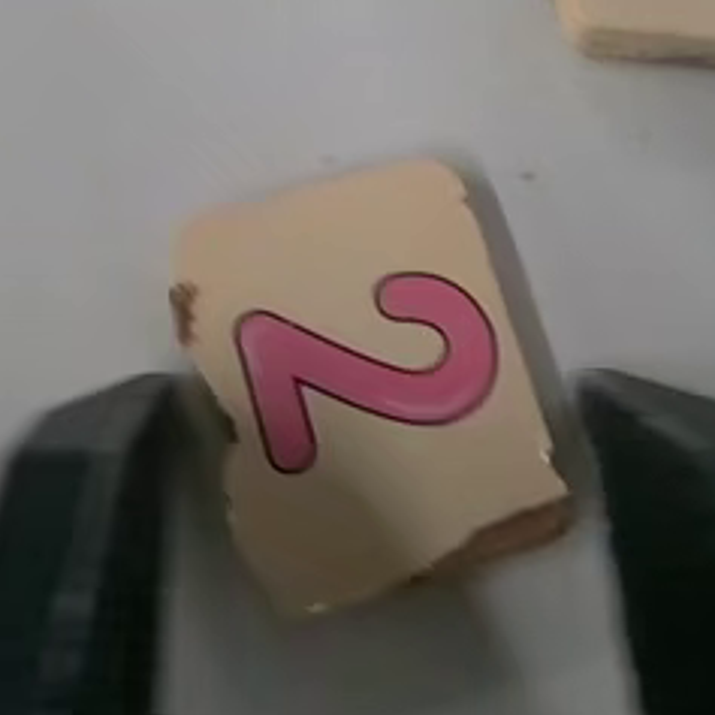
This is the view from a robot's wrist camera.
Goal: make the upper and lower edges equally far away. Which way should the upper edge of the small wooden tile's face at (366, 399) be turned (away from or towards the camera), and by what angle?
Turn it 14° towards the camera
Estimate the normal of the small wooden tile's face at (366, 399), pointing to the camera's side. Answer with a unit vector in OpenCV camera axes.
(0.05, -0.28, -0.96)
